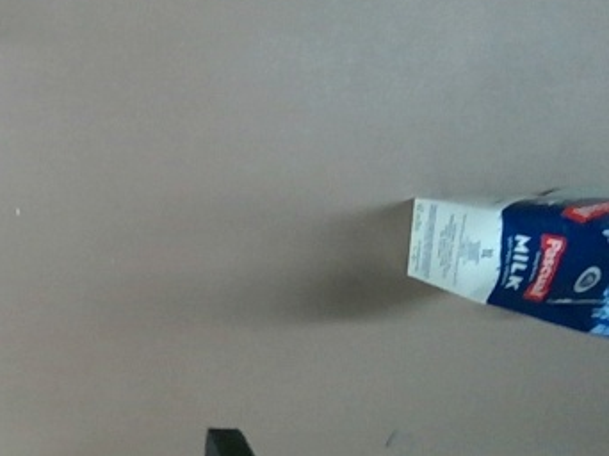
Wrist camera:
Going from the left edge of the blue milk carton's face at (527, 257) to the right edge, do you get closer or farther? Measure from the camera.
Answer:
closer
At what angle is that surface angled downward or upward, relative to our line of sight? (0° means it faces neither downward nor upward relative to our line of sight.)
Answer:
up by 8 degrees
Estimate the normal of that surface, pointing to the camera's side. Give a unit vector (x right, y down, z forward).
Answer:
(-0.86, -0.12, -0.49)
